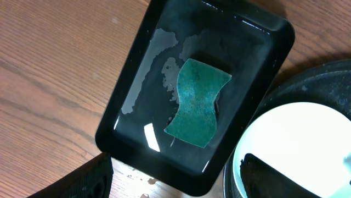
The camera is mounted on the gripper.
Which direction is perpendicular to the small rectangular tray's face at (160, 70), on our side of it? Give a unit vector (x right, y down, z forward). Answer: x=-0.08, y=0.13, z=-0.99
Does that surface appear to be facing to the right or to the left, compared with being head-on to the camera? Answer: to the left
